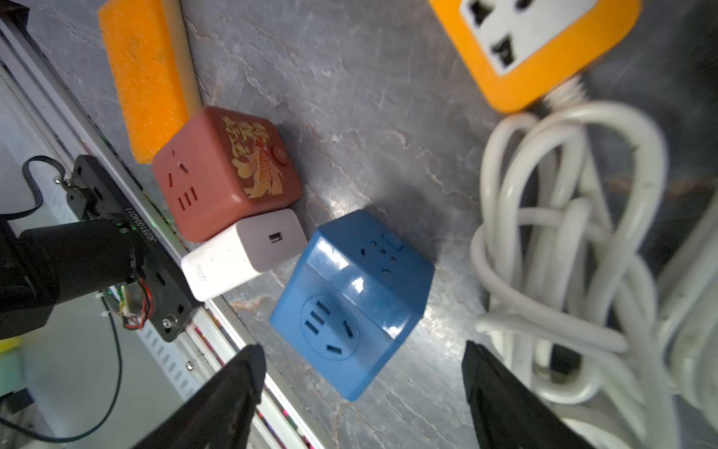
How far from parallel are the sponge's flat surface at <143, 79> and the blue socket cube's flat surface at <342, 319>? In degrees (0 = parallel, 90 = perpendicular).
3 deg
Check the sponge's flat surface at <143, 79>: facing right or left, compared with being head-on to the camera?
left
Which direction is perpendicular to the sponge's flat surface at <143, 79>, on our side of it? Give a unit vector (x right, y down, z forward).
(-0.35, 0.18, -0.92)
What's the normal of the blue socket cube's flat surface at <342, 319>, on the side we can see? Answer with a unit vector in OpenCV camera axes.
(-0.35, 0.13, -0.93)
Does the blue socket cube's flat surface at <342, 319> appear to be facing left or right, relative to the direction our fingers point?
left
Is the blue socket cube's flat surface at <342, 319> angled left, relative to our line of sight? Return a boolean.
true
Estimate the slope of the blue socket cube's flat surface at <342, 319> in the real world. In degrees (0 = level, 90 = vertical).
3 deg
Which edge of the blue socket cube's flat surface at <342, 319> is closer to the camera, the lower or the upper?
the upper edge
